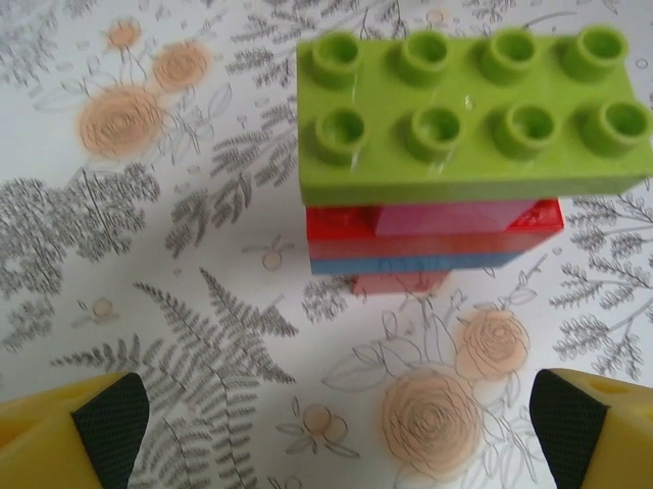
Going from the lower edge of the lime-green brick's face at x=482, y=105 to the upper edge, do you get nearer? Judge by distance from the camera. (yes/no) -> No.
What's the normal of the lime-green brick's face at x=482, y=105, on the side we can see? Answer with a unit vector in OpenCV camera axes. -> (0.00, -0.29, -0.96)
